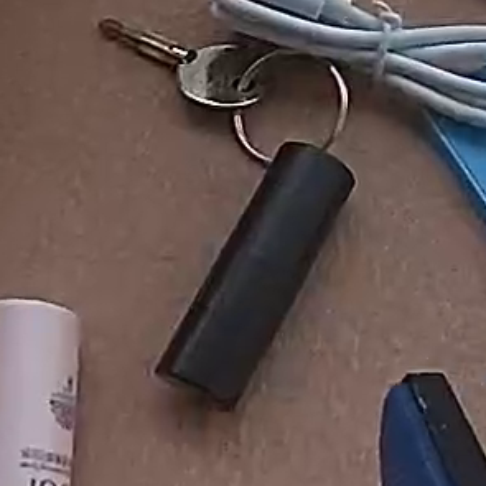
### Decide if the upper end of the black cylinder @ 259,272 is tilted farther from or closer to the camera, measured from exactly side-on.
Farther.

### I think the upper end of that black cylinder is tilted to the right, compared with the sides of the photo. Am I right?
Yes.

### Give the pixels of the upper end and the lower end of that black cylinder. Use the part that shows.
325,150 and 192,393

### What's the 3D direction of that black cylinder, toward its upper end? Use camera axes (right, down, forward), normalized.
(0.47, -0.84, 0.28)

